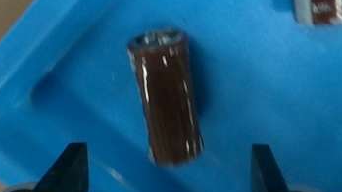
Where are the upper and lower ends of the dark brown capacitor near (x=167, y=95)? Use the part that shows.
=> (x=155, y=31) and (x=180, y=162)
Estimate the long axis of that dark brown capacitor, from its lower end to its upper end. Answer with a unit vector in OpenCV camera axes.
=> (-0.18, -0.92, -0.36)
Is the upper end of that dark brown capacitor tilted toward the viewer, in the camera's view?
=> yes
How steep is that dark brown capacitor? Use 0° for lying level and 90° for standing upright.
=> 3 degrees
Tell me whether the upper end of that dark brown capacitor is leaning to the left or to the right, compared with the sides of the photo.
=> left
